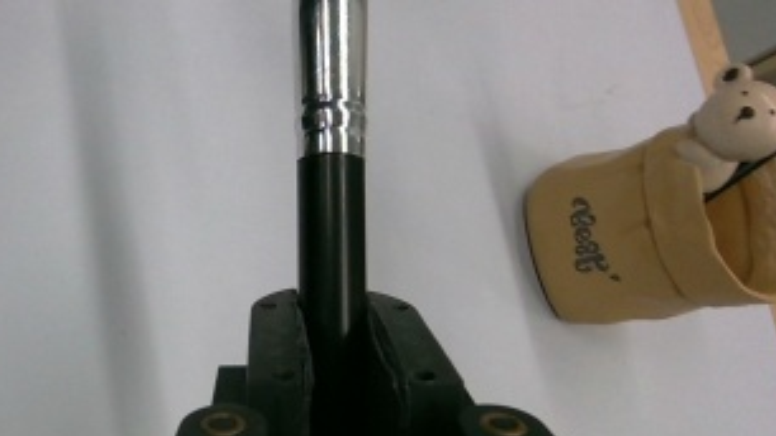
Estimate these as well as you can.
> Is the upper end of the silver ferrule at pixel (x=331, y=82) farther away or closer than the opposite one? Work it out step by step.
Ends: upper (x=335, y=1); lower (x=327, y=156)
Axis, lower to upper (right, down, forward): (0.03, -0.97, 0.23)
Result: farther away
